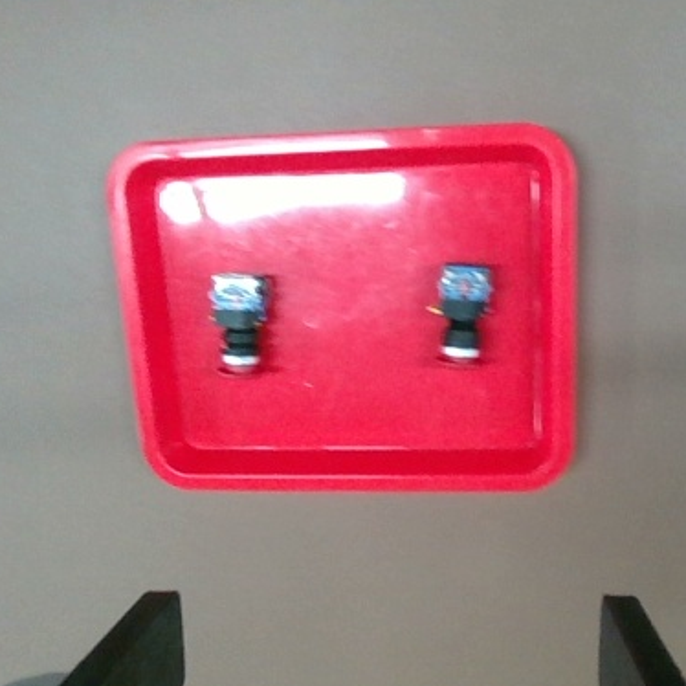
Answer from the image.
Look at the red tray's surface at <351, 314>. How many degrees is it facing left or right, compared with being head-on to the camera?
left by 12°

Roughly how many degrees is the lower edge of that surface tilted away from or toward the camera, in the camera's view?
away by 10°

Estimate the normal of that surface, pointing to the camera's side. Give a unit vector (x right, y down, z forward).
(-0.21, 0.21, -0.95)

